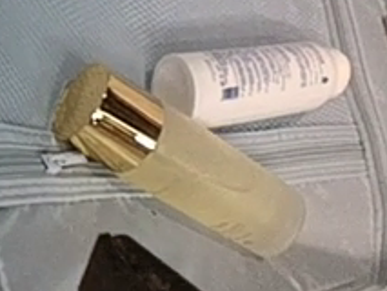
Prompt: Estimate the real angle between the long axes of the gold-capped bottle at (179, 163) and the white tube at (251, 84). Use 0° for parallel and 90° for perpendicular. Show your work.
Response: Ends: right (295, 238); left (64, 89)
Axis, left to right (right, down, forward): x=0.66, y=0.44, z=0.61
Other ends: right (351, 75); left (151, 90)
Other axis, left to right: x=0.79, y=-0.06, z=0.60
Result: 30°.

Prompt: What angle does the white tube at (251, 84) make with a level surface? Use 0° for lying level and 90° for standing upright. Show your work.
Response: Ends: right (351, 75); left (151, 90)
Axis, left to right (right, down, forward): x=0.79, y=-0.06, z=0.60
Up: x=0.69, y=-0.28, z=-0.67
Result: 9°.

